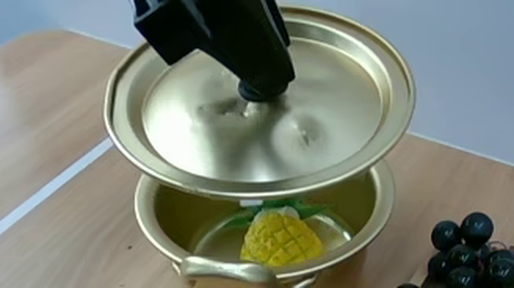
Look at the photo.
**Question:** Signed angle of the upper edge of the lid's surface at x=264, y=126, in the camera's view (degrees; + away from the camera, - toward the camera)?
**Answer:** 53

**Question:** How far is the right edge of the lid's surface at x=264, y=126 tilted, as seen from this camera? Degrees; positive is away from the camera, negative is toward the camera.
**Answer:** -8

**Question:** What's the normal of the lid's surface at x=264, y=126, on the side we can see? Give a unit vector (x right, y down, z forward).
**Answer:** [-0.09, -0.78, -0.62]

